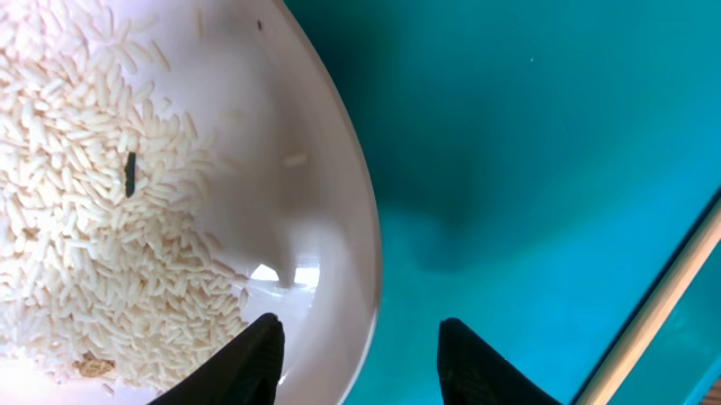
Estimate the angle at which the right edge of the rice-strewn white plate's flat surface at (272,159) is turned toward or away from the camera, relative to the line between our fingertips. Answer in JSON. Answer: {"direction": "toward", "degrees": 3}
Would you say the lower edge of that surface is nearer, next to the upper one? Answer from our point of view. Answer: Nope.
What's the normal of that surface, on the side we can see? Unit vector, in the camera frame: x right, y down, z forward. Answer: (-0.06, 0.33, -0.94)
